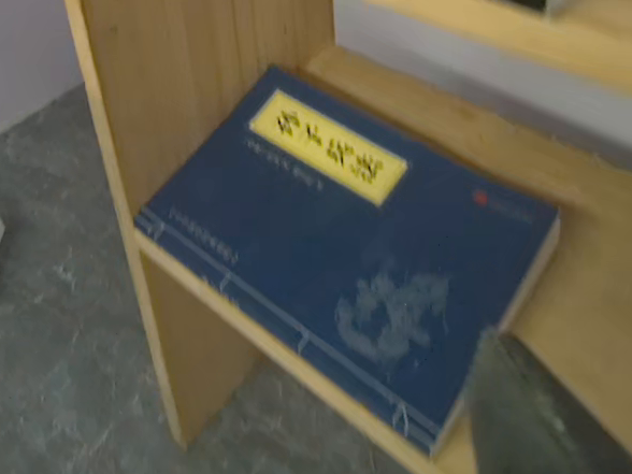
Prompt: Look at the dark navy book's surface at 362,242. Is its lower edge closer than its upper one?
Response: Yes.

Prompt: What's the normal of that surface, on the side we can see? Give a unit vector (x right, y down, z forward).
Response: (-0.09, -0.58, -0.81)

